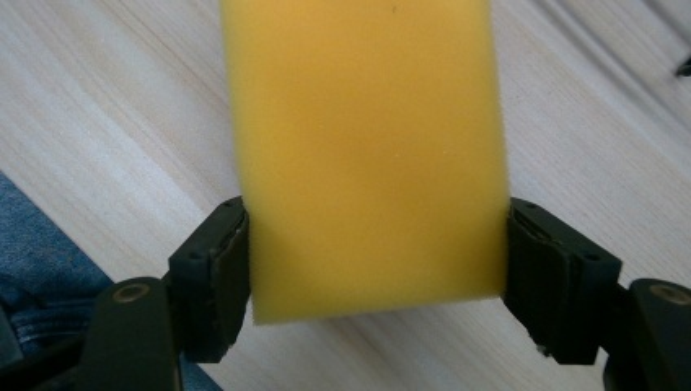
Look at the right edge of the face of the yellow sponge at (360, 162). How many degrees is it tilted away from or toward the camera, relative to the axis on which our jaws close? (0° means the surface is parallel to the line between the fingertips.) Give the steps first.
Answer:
Normal (right, down, forward): (0.01, 0.00, -1.00)
Line between the fingertips: (1.00, 0.01, 0.01)
Result: 0 degrees
